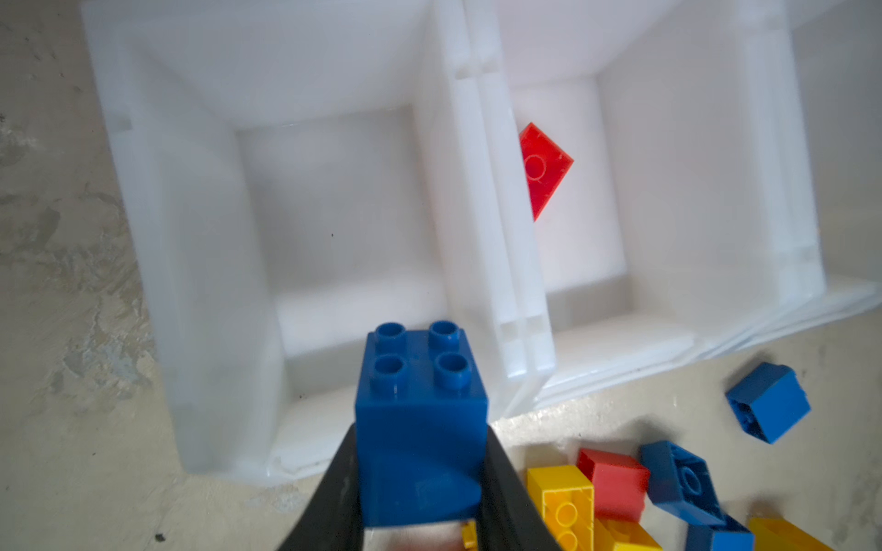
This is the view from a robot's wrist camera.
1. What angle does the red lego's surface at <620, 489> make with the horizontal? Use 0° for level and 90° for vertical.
1°
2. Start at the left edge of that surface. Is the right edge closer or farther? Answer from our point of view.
farther
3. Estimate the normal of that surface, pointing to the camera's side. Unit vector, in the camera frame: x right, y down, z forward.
x=0.16, y=0.06, z=-0.99
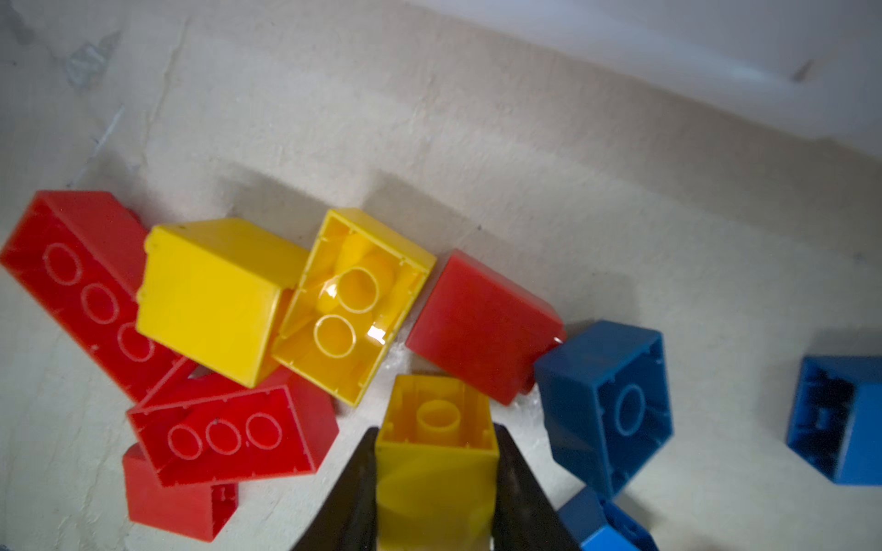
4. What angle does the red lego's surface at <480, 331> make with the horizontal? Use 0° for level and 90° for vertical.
1°
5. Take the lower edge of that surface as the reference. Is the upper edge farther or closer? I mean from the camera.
closer
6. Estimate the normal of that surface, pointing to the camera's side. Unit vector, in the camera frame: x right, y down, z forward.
x=-0.10, y=0.22, z=-0.97
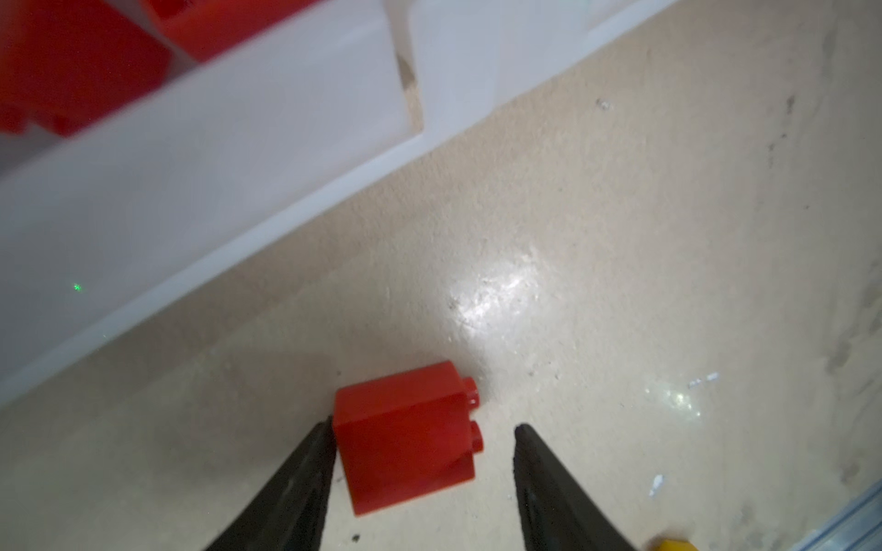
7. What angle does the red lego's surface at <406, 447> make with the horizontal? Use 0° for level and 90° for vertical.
1°
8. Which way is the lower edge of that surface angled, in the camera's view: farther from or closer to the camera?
farther from the camera
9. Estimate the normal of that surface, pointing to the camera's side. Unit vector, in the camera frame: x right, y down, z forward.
x=0.22, y=0.24, z=-0.94
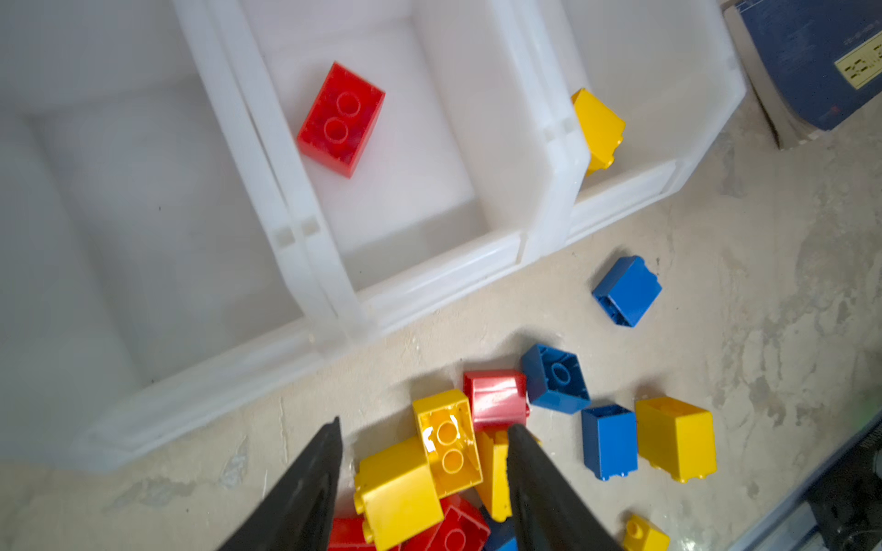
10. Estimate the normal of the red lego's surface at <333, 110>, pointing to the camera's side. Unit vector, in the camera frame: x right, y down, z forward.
x=0.26, y=-0.04, z=-0.97
